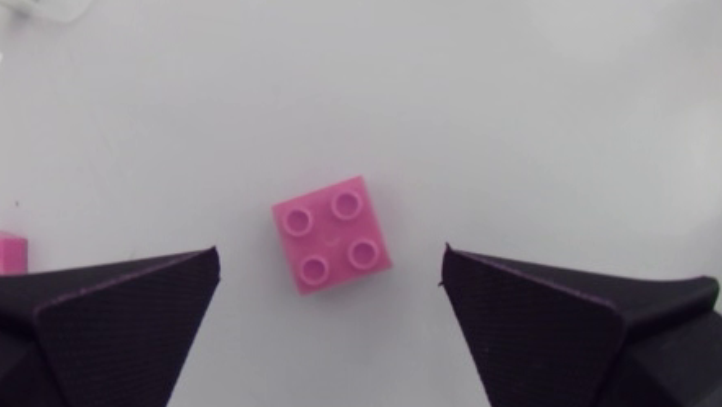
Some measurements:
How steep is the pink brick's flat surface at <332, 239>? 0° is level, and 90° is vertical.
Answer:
1 degree.
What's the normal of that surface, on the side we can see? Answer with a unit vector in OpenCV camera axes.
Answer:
(0.01, -0.03, -1.00)
